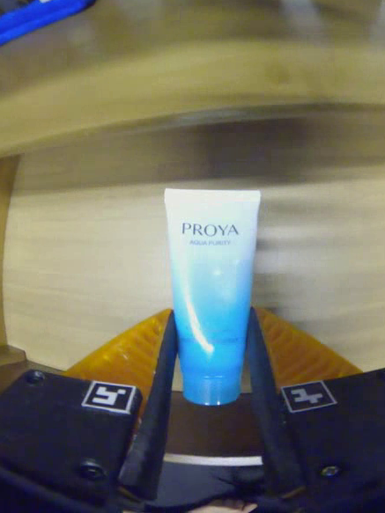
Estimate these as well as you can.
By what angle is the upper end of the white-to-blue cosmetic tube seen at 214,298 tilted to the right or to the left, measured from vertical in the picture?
3 deg right

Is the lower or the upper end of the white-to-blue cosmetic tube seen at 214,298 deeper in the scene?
lower

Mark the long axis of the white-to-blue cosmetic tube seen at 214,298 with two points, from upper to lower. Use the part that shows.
220,189 and 207,404

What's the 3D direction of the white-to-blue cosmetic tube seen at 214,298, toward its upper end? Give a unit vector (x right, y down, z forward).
x=0.05, y=-0.99, z=-0.13

